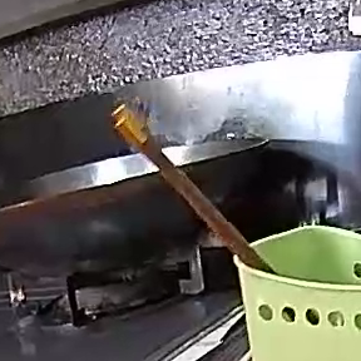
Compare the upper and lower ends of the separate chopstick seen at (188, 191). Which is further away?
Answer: lower
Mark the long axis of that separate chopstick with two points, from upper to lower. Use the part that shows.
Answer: (114, 108) and (264, 275)
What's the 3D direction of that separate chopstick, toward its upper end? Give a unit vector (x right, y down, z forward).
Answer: (-0.65, -0.72, -0.25)
